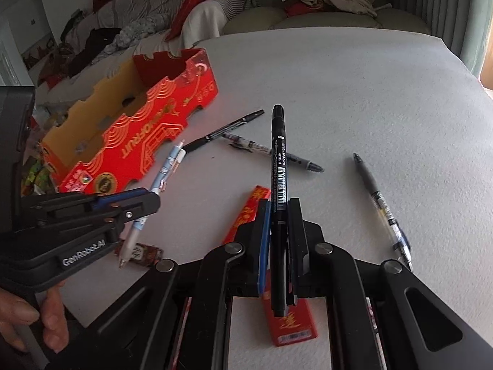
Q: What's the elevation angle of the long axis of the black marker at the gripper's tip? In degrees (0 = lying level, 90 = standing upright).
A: 5°.
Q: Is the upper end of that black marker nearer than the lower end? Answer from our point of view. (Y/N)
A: N
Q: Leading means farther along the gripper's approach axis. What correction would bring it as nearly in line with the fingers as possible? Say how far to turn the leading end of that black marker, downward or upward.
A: Turn it 38° down.
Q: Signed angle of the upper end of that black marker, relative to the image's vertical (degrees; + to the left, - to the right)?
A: 0
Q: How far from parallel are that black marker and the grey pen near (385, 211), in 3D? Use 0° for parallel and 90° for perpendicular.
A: 16°.
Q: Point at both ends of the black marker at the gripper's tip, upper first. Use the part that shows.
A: (278, 105) and (279, 316)
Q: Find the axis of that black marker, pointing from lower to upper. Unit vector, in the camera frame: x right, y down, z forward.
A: x=0.08, y=-0.89, z=0.45
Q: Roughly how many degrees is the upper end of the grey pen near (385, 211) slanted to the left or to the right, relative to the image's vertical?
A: 28° left.
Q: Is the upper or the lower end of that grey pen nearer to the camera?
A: Lower.
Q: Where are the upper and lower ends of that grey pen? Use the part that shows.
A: (352, 154) and (414, 269)
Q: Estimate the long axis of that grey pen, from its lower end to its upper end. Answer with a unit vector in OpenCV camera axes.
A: x=-0.14, y=-0.80, z=0.59
